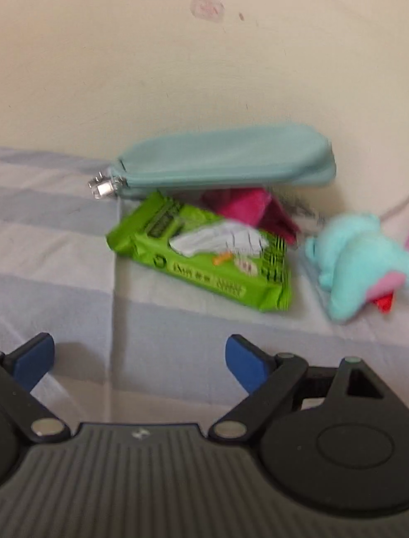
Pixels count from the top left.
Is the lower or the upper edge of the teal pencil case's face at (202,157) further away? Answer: Upper.
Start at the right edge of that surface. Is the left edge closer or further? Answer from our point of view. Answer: Further.
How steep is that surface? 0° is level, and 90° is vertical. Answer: 27 degrees.
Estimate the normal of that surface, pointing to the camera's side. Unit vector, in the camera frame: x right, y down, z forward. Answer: (-0.13, -0.65, -0.75)
